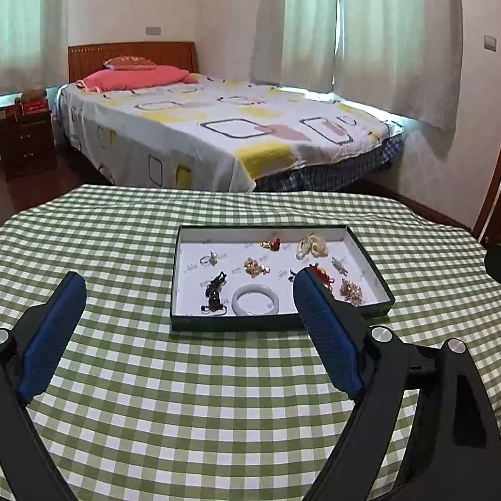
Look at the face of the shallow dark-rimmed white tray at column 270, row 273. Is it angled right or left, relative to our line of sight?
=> Right.
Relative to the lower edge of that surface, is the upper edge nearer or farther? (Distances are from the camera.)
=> Farther.
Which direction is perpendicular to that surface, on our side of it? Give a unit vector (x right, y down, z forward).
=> x=0.11, y=-0.78, z=-0.61
